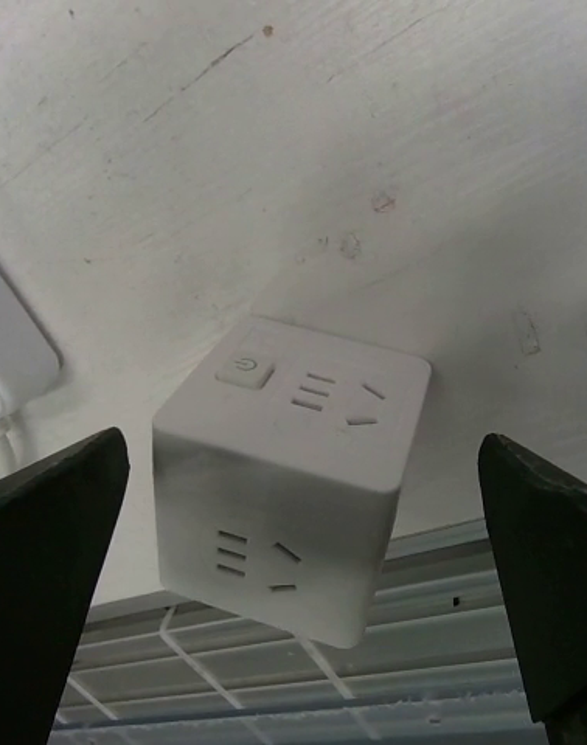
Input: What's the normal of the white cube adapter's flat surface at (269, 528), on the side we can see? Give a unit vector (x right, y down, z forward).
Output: x=-0.31, y=0.48, z=-0.82
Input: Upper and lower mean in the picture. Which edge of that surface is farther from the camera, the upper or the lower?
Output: Lower
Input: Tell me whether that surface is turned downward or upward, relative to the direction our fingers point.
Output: Up
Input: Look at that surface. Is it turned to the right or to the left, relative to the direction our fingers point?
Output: Left
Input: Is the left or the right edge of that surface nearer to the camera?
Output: Right
